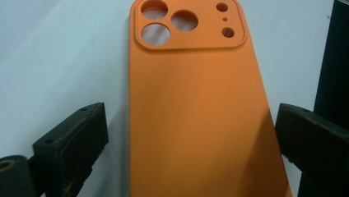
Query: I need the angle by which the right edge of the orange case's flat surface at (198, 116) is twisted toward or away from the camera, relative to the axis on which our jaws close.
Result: away from the camera by 3°
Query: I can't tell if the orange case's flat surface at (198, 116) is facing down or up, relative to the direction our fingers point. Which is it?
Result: up
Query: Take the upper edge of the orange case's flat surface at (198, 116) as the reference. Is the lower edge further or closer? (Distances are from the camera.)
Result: closer
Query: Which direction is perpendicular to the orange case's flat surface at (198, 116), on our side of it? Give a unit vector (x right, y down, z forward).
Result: x=0.05, y=-0.31, z=-0.95
